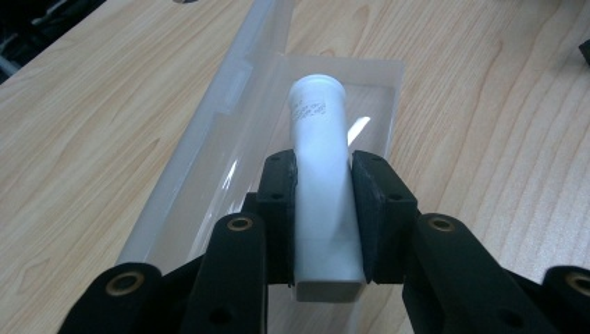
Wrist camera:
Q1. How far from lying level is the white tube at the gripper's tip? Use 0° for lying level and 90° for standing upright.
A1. 5 deg

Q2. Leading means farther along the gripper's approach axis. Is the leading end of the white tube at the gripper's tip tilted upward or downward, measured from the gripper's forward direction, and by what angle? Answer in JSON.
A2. {"direction": "up", "degrees": 39}

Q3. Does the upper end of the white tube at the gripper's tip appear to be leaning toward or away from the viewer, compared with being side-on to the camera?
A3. away

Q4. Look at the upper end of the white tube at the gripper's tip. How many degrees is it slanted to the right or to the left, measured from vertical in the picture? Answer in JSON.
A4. {"direction": "left", "degrees": 3}

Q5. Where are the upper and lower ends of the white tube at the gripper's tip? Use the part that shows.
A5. column 319, row 74 and column 330, row 302

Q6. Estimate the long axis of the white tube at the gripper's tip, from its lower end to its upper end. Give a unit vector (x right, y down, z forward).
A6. [0.01, -0.83, 0.55]

